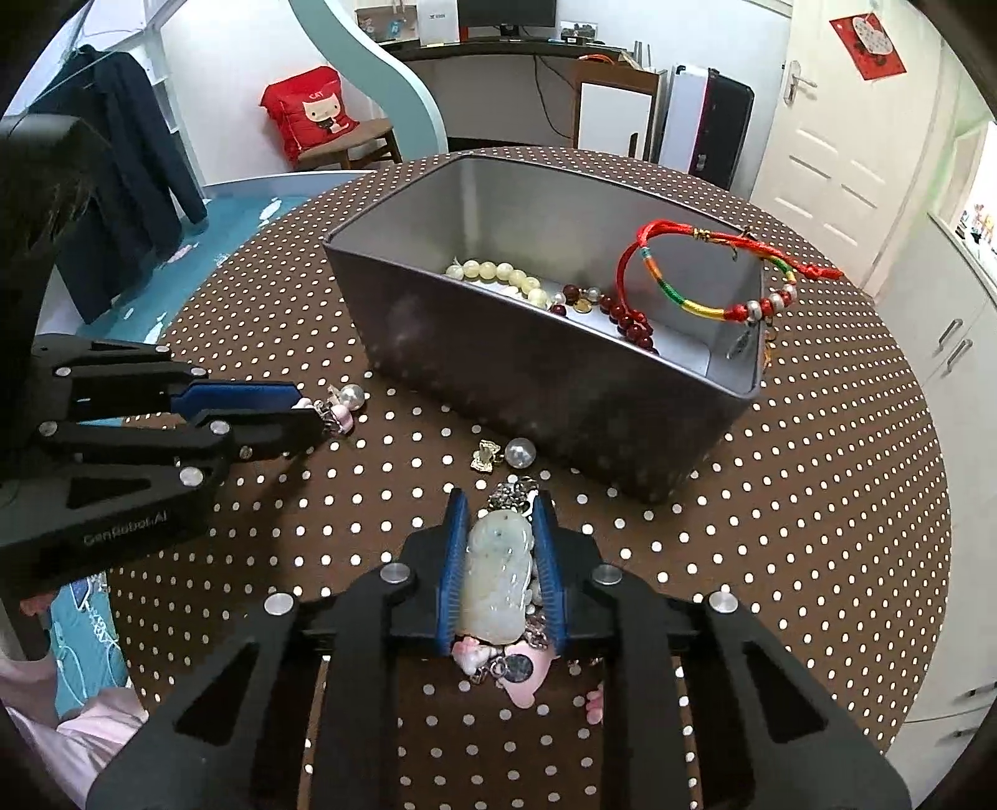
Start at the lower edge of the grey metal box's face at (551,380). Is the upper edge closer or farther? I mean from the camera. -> Closer.
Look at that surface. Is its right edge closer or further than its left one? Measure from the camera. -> Closer.
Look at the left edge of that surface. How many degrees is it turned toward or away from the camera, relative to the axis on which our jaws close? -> 29 degrees away from the camera.
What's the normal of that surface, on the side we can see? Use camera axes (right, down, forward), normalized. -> [-0.49, 0.73, -0.47]
